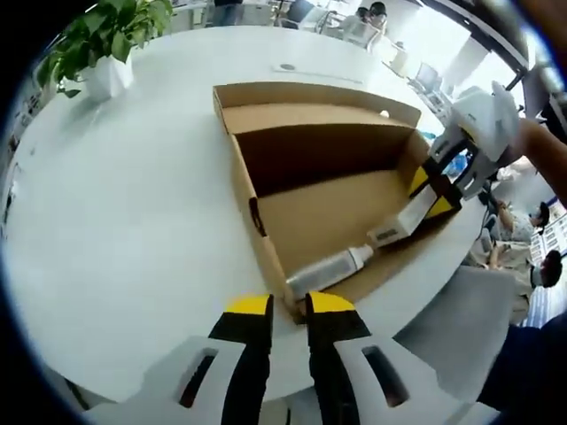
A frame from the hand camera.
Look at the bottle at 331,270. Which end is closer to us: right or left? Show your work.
Ends: right 372,249; left 289,288
Axis, left to right (right, down, forward): [0.91, -0.25, 0.32]
Result: Left.
